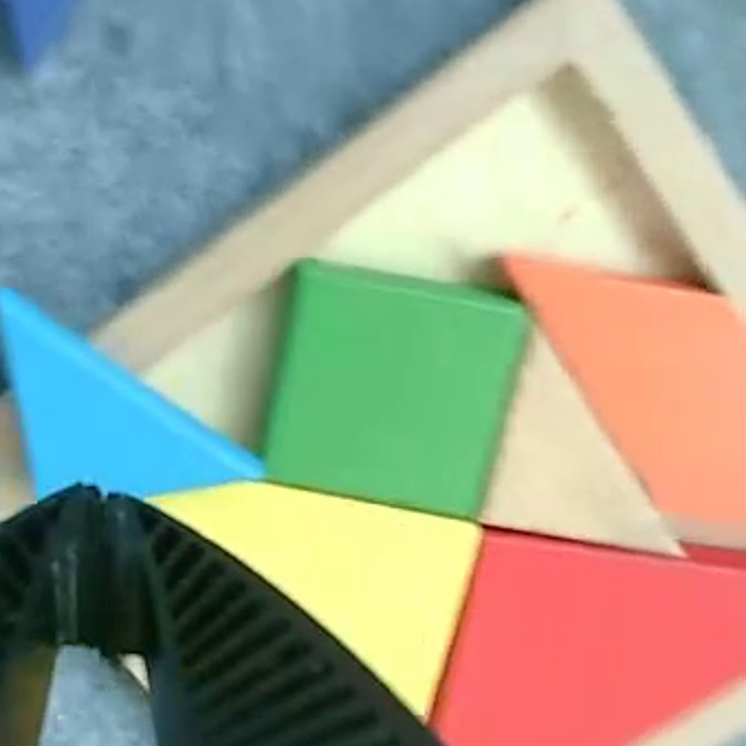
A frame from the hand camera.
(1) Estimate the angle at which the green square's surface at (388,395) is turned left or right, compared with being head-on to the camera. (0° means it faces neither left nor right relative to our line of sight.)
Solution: Right by 12 degrees
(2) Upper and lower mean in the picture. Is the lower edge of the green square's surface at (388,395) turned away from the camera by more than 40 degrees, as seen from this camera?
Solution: No
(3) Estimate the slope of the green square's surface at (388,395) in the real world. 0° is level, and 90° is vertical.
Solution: 0 degrees
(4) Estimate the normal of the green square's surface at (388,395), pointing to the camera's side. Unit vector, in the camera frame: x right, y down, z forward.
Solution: [0.18, 0.29, -0.94]
